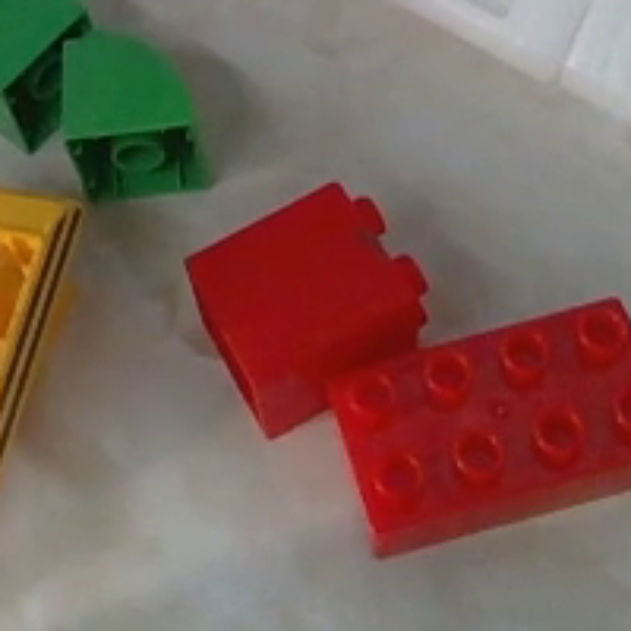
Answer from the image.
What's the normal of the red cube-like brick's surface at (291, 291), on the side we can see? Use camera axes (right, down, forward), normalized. x=-0.05, y=-0.38, z=-0.92
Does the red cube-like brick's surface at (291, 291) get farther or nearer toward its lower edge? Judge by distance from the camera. nearer
